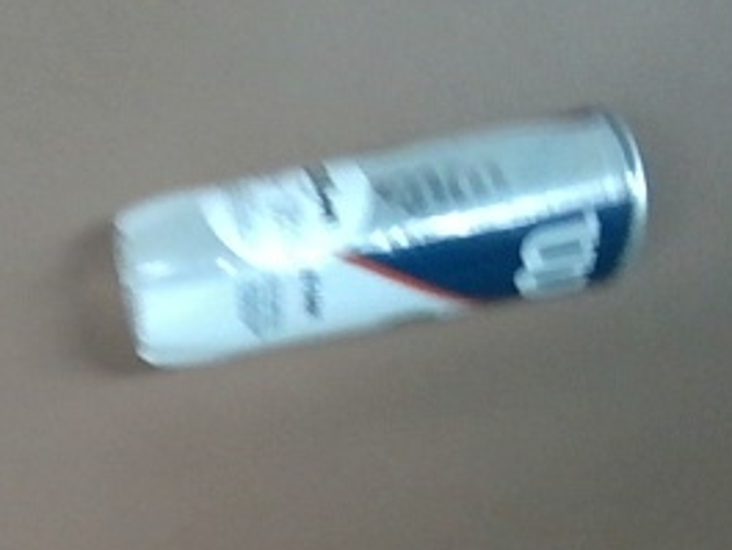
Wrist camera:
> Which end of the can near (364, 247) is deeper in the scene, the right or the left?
the right end
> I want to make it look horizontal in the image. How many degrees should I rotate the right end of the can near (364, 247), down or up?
turn it 11 degrees down
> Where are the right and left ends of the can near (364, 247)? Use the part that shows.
(646, 191) and (122, 294)
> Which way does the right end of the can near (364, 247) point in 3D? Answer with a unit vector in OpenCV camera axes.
x=0.95, y=-0.16, z=0.28
